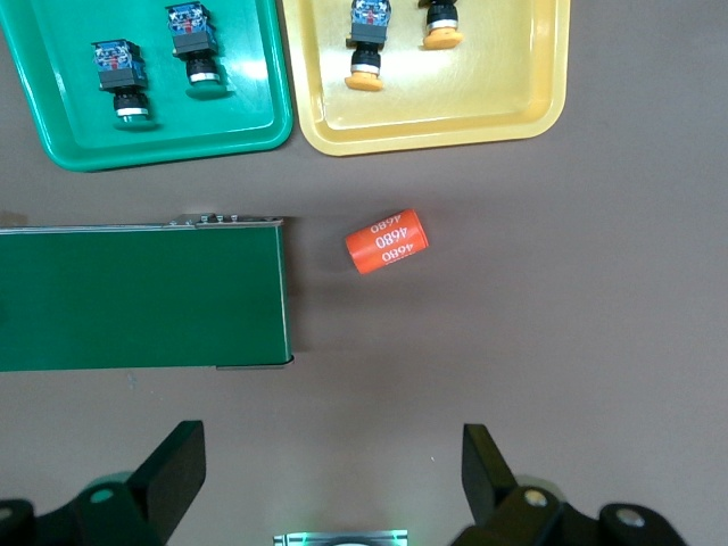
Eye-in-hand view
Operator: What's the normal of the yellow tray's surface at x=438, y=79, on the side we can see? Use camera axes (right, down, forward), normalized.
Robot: (0.02, 0.33, -0.94)
